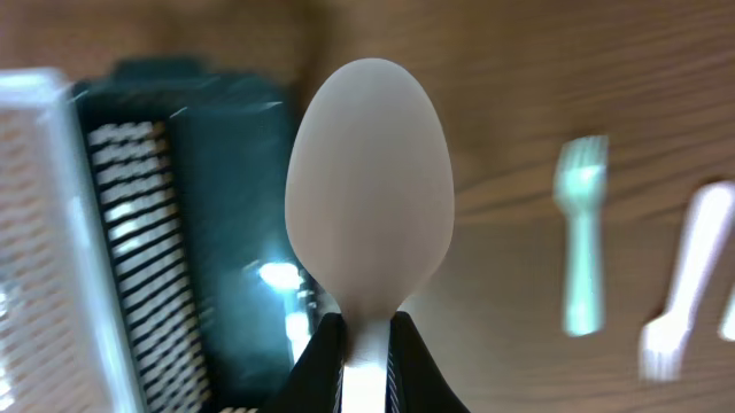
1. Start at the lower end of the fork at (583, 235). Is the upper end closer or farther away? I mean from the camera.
closer
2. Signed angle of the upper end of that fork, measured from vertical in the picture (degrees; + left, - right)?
2
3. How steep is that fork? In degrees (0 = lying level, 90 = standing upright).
0 deg
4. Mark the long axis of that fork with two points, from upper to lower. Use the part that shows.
(579, 137) and (587, 337)
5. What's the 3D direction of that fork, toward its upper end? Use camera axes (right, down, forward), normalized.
[-0.18, -0.96, -0.24]
